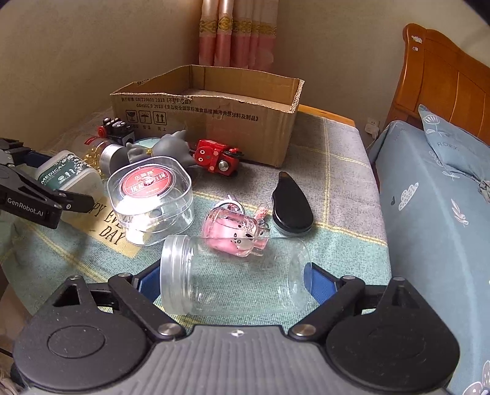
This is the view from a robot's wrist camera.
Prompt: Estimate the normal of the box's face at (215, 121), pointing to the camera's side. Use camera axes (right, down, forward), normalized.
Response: (-0.26, 0.63, -0.73)

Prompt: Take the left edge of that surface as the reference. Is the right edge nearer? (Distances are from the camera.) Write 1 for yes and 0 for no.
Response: 1

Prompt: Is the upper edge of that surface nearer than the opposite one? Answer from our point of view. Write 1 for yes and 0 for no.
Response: 1

